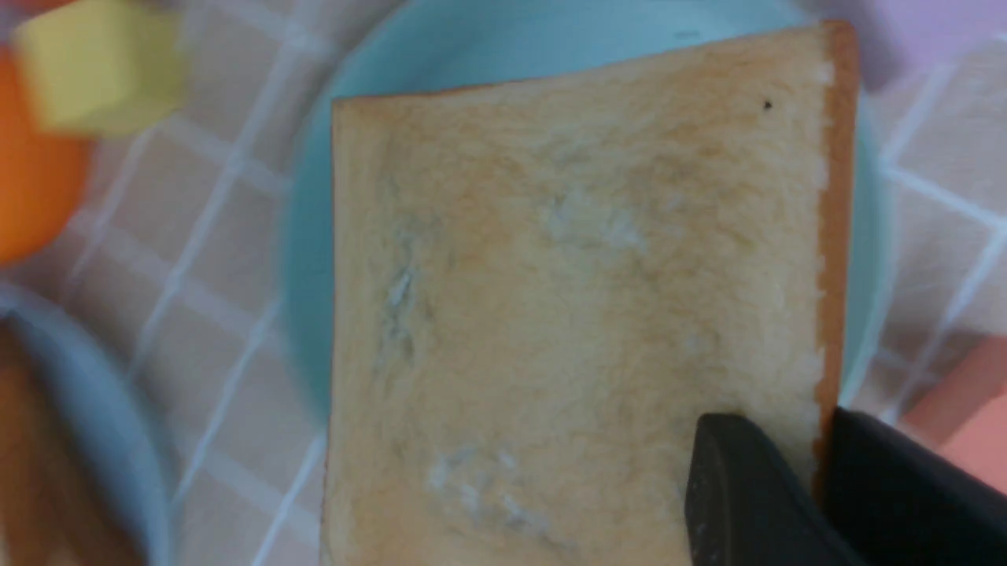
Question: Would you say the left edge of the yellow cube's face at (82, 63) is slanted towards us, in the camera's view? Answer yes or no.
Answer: no

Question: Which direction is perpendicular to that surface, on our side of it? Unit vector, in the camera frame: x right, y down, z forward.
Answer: (-0.21, 0.05, -0.98)

